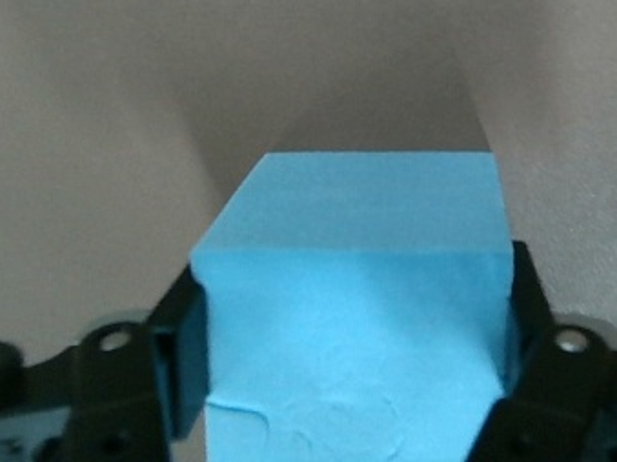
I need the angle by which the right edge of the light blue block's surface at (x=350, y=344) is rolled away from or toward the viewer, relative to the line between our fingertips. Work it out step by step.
Normal (right, down, forward): x=-0.16, y=0.34, z=-0.93
Line between the fingertips: x=0.99, y=0.00, z=-0.14
Result: 1 degree toward
